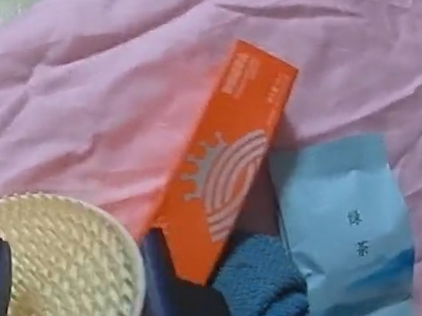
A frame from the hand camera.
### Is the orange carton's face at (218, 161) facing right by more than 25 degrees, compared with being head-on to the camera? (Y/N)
N

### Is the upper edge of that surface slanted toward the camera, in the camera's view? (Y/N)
N

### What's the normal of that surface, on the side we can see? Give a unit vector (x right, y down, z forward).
[0.22, -0.31, -0.93]

